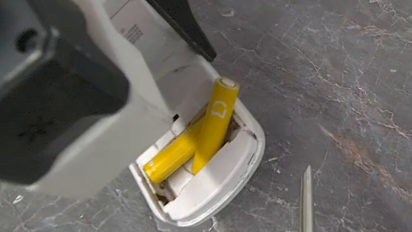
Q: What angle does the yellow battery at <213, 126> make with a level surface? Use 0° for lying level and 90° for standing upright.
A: 42°
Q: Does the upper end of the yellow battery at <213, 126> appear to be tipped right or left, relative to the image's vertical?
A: right
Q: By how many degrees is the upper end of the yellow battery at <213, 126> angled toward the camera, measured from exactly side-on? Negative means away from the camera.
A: 17
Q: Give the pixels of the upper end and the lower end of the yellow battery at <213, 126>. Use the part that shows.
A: <230, 79> and <196, 174>
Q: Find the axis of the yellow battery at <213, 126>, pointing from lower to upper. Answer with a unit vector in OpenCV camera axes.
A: (0.33, -0.90, -0.27)
